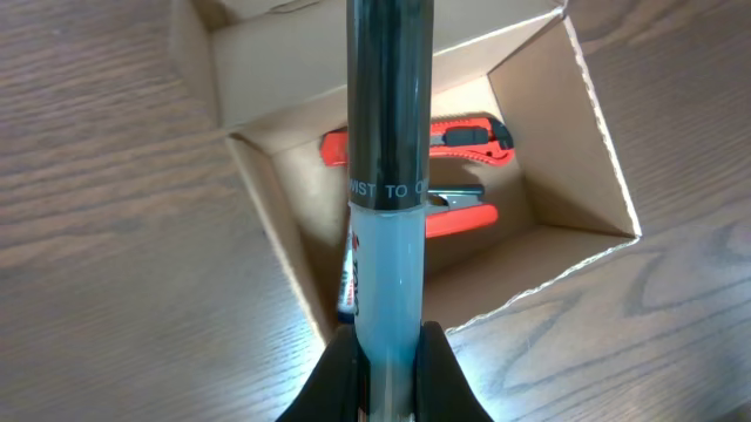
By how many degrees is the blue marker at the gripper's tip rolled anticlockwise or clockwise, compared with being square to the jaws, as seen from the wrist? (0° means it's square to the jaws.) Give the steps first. Ends: upper (392, 0); lower (385, 420)
Axis, lower to upper (right, down, forward): [0.01, -0.98, -0.22]
Fingers: [0.01, -0.44, 0.90]
Result: 0 degrees
